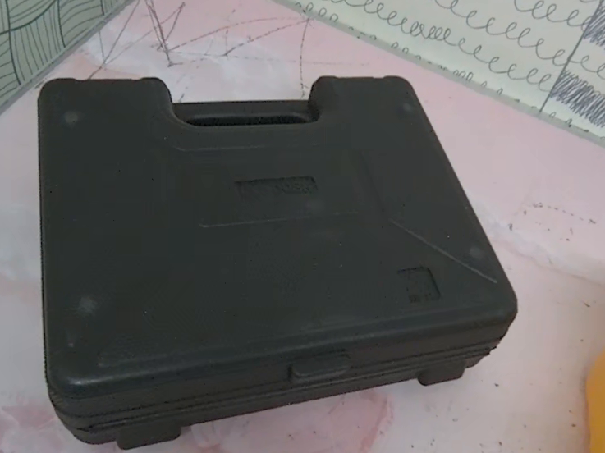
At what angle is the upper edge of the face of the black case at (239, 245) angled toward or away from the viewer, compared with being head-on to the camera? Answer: away by 39 degrees
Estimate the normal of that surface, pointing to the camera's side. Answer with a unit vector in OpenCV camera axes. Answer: x=0.15, y=-0.65, z=-0.74
